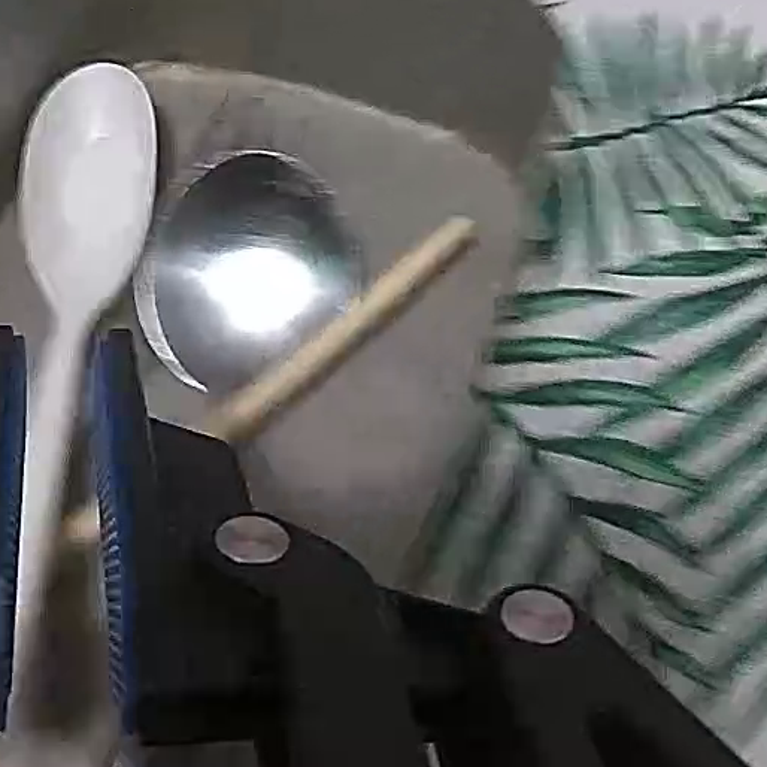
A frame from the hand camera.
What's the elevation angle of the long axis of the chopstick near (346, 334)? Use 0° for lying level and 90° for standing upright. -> 4°.
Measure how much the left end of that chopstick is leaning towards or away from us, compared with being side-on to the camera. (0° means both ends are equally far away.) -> 12° towards us.
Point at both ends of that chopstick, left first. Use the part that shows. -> (216, 441) and (472, 221)
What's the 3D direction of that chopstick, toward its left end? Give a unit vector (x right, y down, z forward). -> [-0.74, 0.64, -0.20]
